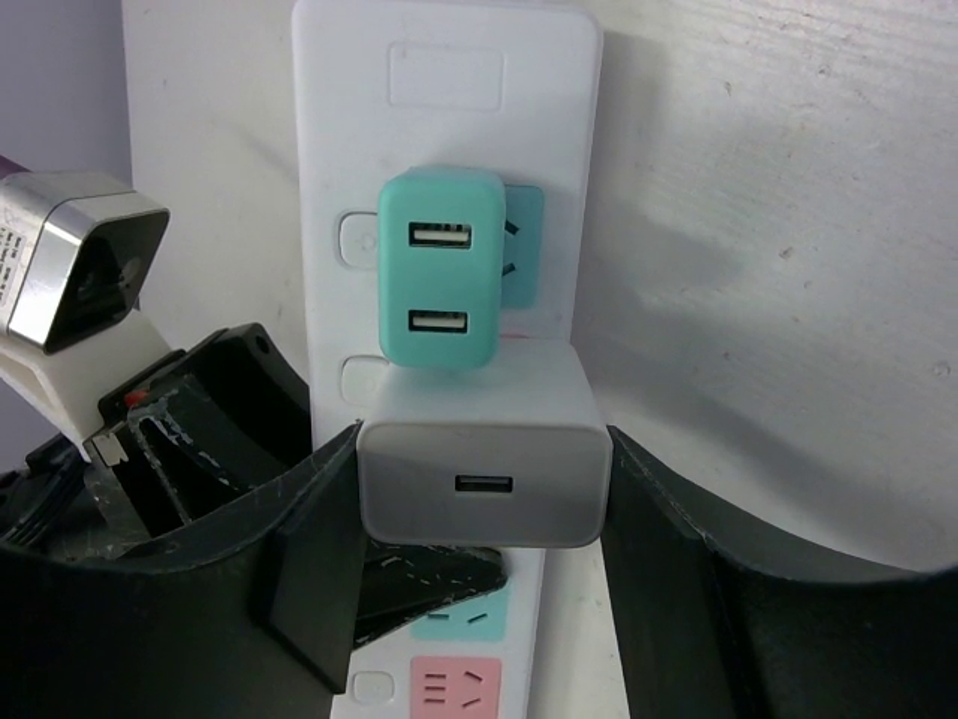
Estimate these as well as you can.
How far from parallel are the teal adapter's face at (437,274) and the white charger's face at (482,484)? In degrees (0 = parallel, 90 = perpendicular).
3 degrees
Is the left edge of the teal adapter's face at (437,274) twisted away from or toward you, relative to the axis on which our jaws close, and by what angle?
Toward by 1 degree
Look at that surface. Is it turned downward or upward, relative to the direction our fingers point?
Up
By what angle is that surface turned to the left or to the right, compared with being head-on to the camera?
Left by 5 degrees
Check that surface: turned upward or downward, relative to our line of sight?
Down
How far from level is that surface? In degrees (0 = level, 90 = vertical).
45 degrees
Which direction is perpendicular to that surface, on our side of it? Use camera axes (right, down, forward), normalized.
[-0.01, 0.31, -0.95]
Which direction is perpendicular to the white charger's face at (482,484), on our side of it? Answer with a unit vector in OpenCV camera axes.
[-0.03, 0.26, -0.97]
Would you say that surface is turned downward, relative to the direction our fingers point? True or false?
False
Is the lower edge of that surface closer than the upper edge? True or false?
False
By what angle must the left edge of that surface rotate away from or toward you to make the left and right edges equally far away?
Turn it toward me by 2 degrees
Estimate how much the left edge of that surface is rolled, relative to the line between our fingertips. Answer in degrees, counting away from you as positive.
1
